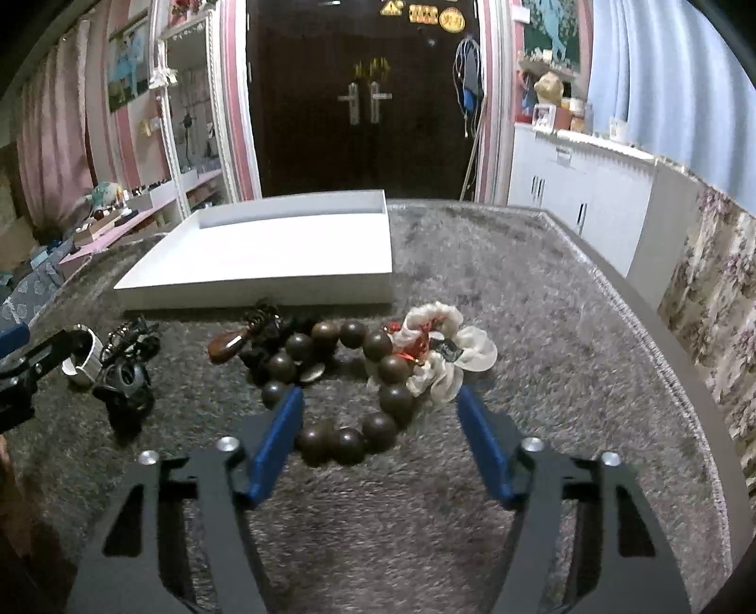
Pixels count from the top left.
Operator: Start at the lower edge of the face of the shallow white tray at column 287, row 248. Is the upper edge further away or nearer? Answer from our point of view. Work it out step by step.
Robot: Normal (right, down, forward): [-0.02, -0.77, -0.64]
Result: further away
